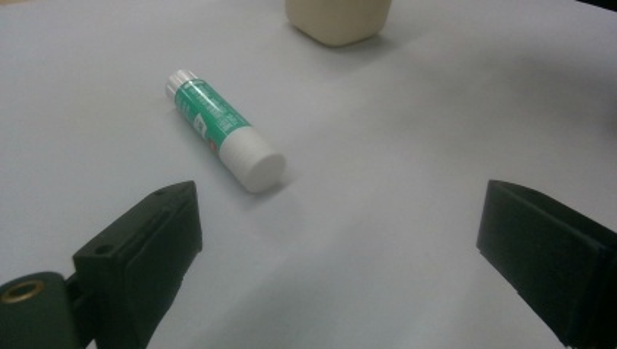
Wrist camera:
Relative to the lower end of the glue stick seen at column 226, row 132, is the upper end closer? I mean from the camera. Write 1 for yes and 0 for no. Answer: 0
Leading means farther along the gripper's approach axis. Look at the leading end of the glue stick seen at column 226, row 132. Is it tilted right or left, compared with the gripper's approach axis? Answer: Left.
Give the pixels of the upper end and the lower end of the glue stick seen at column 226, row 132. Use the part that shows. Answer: column 174, row 73 and column 273, row 185
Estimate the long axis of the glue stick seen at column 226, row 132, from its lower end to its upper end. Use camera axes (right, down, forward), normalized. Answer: (-0.63, -0.63, 0.46)
